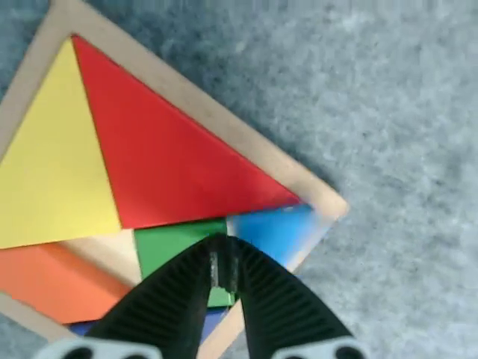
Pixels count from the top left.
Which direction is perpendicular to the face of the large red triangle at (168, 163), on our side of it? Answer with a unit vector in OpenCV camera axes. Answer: [-0.04, 0.26, -0.97]
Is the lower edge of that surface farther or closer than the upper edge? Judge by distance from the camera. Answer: farther
